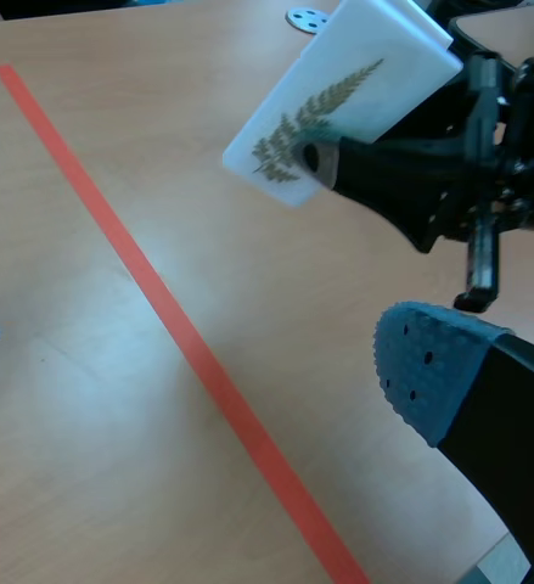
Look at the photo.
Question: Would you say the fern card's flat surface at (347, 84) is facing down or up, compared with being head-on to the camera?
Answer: Down

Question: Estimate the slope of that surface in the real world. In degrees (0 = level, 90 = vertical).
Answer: 87 degrees

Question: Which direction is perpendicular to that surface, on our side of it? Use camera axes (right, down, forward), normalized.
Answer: [-0.16, 0.79, -0.59]

